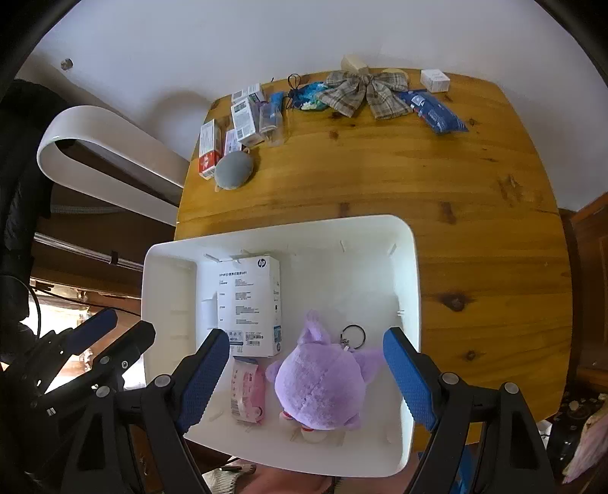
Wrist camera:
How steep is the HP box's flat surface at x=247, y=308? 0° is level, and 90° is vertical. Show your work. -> Normal (right, down, forward): x=-0.31, y=-0.27, z=-0.91
Up: x=-0.27, y=-0.26, z=-0.93
Result: 3 degrees
